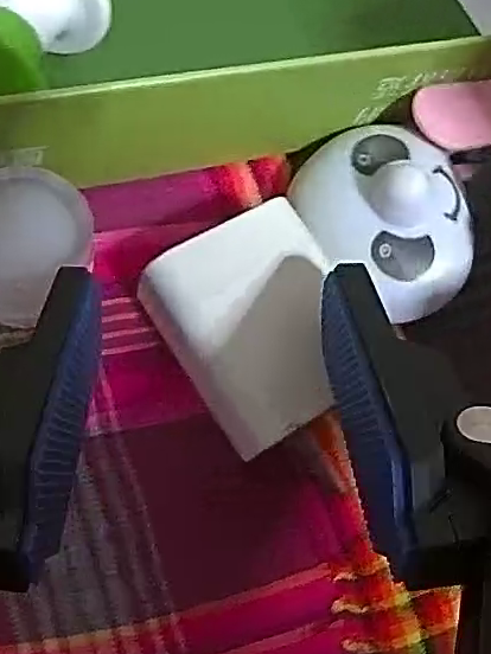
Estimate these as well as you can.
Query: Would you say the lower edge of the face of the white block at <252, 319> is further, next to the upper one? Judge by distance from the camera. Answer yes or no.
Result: No
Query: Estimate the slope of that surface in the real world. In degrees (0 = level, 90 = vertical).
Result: 4°
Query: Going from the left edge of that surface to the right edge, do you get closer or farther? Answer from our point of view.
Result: Farther
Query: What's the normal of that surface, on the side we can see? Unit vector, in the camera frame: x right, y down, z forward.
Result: (0.23, -0.28, -0.93)
